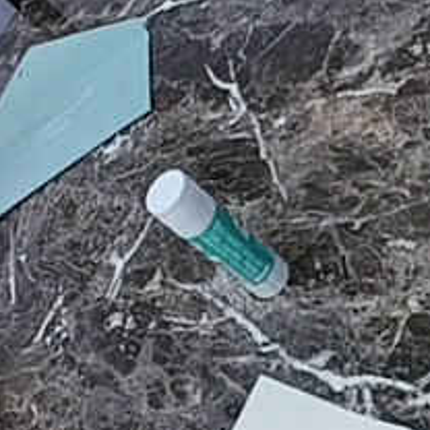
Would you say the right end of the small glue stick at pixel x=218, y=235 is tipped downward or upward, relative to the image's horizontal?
down
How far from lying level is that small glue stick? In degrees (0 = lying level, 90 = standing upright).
88 degrees
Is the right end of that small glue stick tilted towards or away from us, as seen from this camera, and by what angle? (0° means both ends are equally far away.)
39 degrees away
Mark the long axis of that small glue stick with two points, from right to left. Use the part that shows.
x=284, y=287 and x=153, y=182
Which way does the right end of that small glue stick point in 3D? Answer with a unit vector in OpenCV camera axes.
(0.62, 0.51, 0.60)
